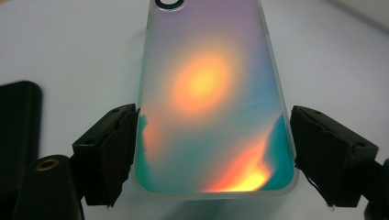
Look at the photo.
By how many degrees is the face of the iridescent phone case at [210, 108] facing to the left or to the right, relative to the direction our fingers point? 4 degrees left
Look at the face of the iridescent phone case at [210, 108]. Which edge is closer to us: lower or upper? lower
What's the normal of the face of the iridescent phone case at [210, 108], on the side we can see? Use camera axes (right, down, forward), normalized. x=-0.05, y=-0.37, z=-0.93
